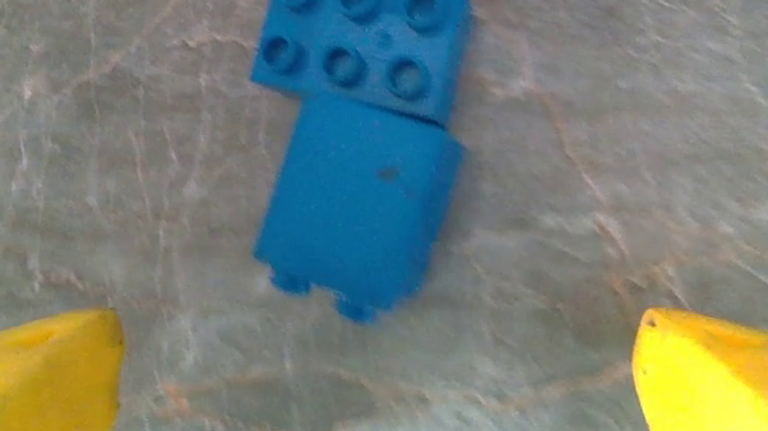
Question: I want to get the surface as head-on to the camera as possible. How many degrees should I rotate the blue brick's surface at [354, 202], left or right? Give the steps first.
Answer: Normal (right, down, forward): x=-0.27, y=0.01, z=-0.96
Result: turn it right by 18°

